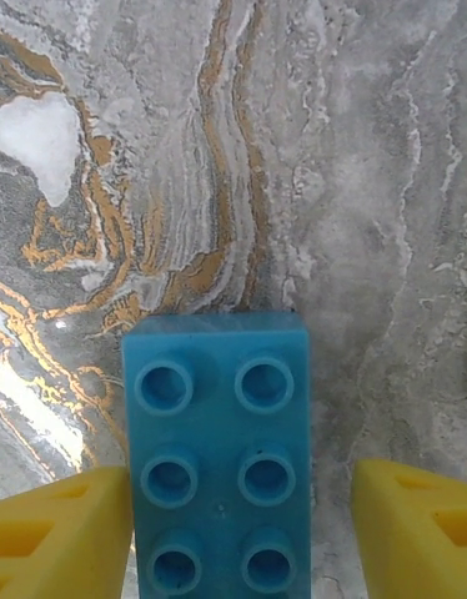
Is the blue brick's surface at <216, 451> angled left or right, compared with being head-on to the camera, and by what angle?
3 degrees left
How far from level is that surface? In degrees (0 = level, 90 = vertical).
2 degrees
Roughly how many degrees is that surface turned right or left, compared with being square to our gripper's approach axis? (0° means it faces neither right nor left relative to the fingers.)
0 degrees
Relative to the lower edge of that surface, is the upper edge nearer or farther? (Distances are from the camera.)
Nearer
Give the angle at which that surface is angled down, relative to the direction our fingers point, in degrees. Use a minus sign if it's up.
-18
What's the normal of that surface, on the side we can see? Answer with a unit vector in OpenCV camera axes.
[-0.01, 0.12, -0.99]
